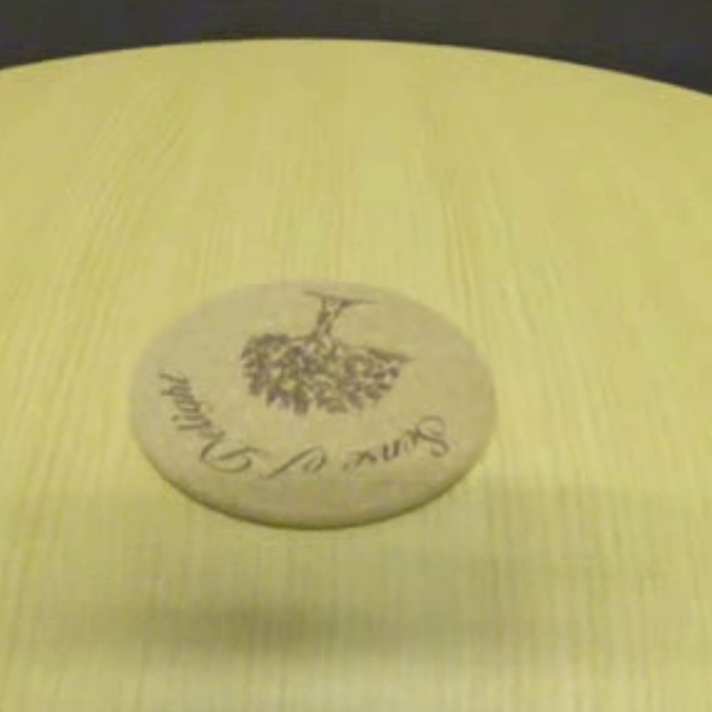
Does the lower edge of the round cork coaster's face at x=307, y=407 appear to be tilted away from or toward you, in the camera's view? toward
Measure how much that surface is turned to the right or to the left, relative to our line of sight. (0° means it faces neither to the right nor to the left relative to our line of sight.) right by 1°
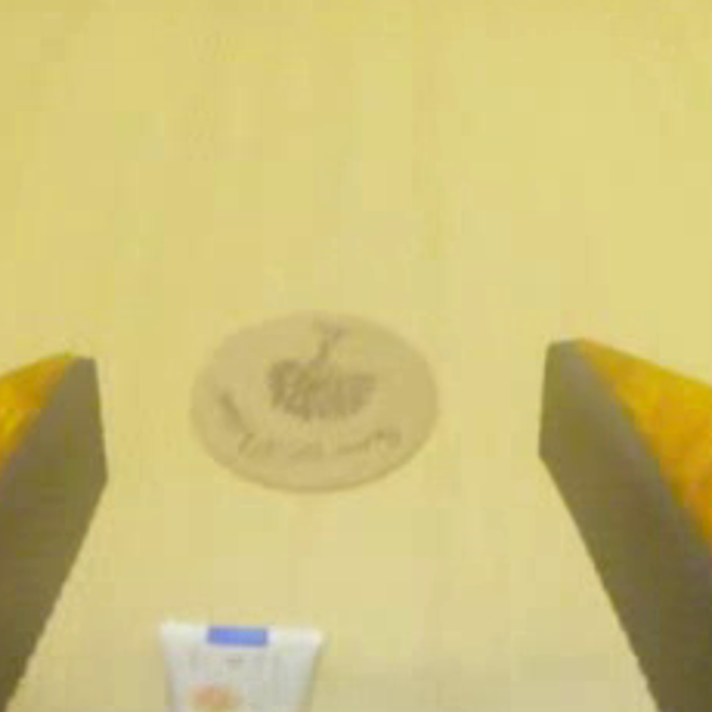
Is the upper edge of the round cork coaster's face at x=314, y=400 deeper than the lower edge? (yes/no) yes
